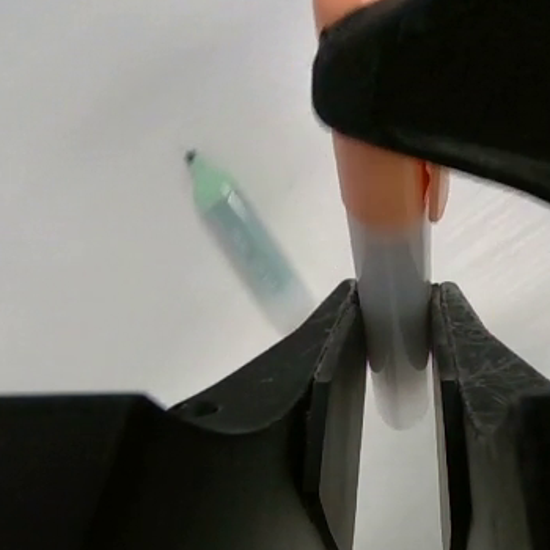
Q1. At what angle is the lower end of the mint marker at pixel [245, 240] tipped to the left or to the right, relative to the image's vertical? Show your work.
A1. Ends: lower [300, 325]; upper [187, 151]
Result: right by 33 deg

